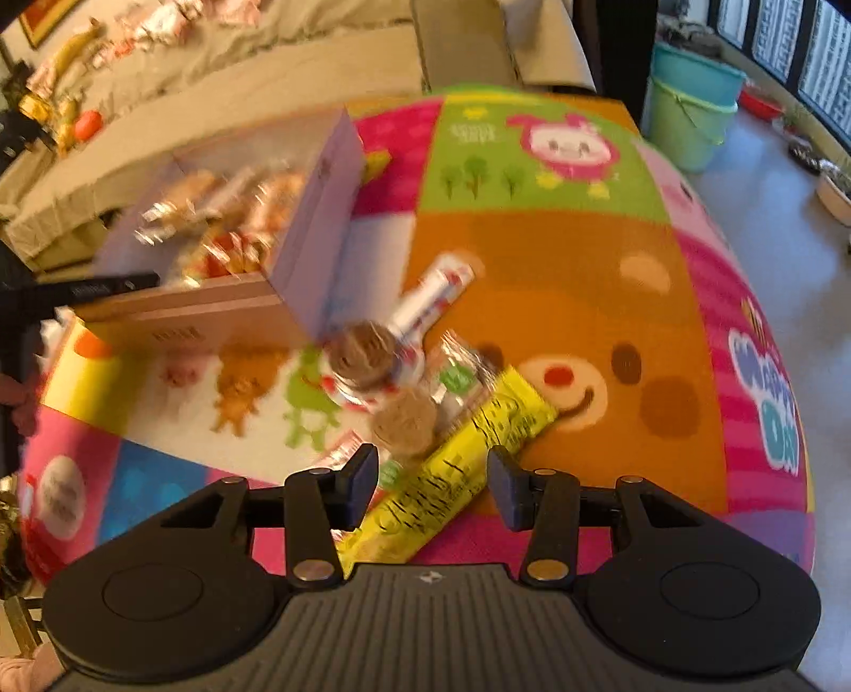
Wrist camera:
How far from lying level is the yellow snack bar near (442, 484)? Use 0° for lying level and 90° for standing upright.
0 degrees
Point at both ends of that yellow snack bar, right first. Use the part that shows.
(534, 388) and (345, 575)
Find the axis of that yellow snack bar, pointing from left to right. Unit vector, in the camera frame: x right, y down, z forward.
[0.71, -0.66, 0.26]
